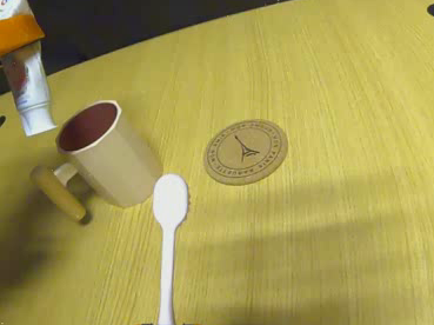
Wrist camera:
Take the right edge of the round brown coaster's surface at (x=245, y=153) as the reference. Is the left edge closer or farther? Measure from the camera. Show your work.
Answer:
Normal (right, down, forward): [-0.34, -0.64, -0.69]
Result: farther
